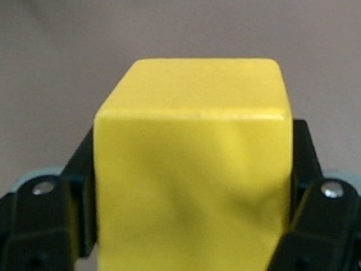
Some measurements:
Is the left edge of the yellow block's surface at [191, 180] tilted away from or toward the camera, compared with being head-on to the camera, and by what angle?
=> away from the camera by 3°
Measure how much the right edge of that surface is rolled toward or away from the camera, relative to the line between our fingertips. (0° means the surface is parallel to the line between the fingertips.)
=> away from the camera by 1°
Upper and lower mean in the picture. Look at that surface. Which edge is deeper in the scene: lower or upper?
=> the lower edge
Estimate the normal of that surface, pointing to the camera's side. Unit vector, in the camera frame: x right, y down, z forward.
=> [-0.07, 0.35, -0.94]
